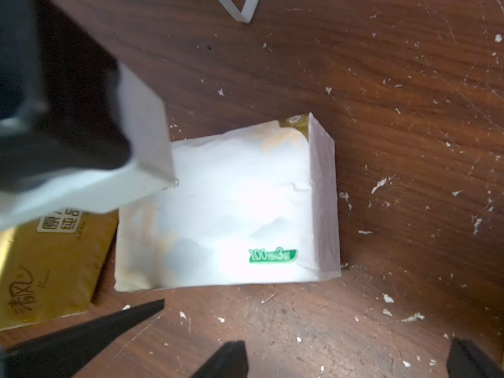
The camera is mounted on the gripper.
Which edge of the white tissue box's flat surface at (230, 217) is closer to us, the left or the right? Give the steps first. Normal (right, down, forward): x=-0.46, y=-0.17, z=-0.87
Result: right
